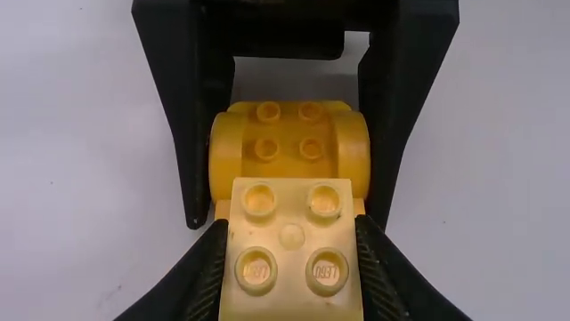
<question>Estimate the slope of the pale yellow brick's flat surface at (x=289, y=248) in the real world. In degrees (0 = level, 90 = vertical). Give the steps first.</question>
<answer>Normal (right, down, forward): (-0.03, -0.37, -0.93)
Up: (0.00, -0.43, -0.90)
Result: 4°</answer>
